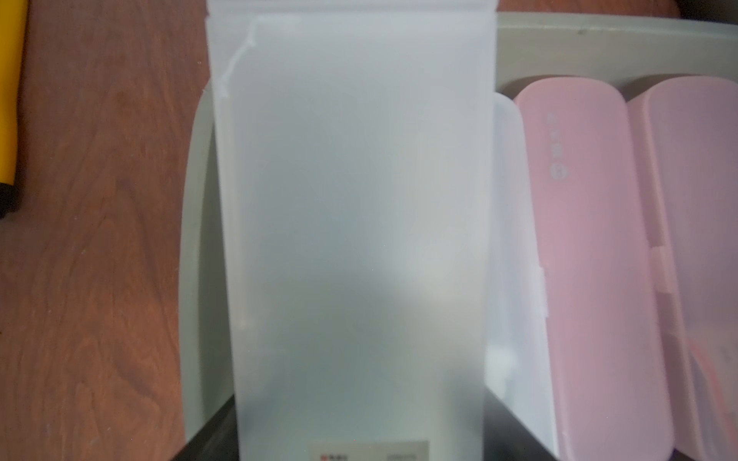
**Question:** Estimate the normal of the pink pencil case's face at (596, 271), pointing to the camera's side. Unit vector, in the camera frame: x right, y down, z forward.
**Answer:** x=0.05, y=-0.09, z=-0.99

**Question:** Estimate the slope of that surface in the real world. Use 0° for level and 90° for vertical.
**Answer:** 3°.

